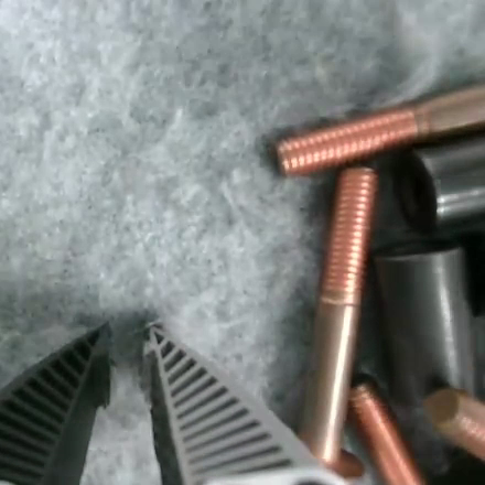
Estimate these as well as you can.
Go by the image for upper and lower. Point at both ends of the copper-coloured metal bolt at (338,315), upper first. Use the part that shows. (358,167) and (318,466)
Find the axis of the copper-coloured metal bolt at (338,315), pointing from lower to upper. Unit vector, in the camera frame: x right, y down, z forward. (0.11, -0.99, -0.02)
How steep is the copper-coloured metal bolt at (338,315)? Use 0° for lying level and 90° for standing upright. 4°
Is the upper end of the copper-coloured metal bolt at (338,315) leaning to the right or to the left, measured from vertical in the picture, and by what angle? 8° to the right
